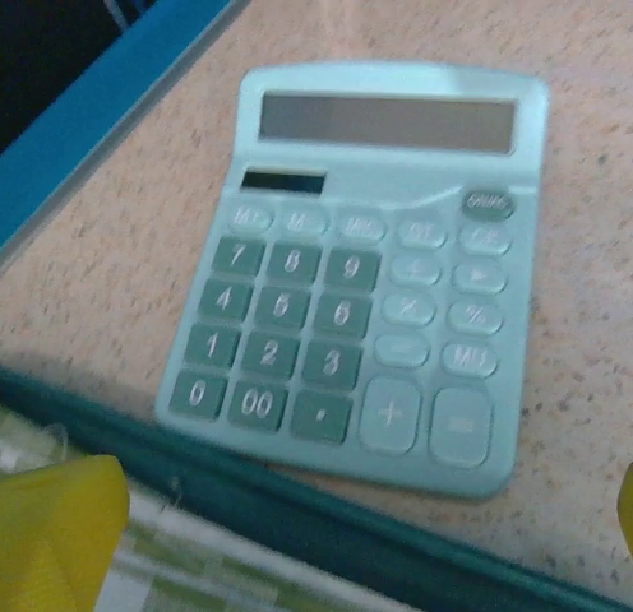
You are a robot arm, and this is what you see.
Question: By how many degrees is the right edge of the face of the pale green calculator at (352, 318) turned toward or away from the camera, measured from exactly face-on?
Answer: Toward the camera by 10 degrees.

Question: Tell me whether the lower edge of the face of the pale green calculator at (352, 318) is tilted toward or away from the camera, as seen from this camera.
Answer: Toward the camera.

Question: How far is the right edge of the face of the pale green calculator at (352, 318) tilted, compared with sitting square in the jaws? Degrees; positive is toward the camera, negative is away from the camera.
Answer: 7

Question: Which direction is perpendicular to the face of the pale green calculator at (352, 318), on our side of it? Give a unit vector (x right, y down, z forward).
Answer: (-0.23, -0.35, -0.91)

